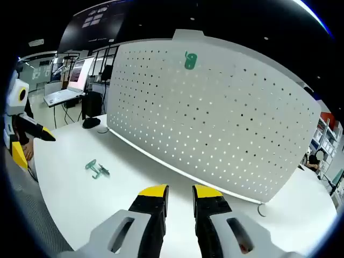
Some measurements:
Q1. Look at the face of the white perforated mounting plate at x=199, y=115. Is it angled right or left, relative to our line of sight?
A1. Left

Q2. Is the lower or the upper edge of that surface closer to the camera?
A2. Upper

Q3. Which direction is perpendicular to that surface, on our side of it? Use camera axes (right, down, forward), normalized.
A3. x=-0.45, y=0.25, z=-0.86

